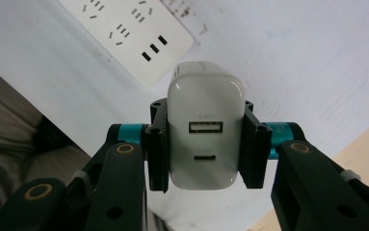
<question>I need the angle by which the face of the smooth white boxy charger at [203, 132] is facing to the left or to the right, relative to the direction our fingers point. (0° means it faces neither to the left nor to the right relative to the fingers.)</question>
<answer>0 degrees</answer>
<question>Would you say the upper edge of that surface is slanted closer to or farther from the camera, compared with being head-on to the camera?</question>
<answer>Closer</answer>
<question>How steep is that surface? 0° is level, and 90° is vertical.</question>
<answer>6 degrees</answer>
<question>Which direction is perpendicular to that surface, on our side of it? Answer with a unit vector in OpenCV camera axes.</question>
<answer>(0.02, 0.28, -0.96)</answer>
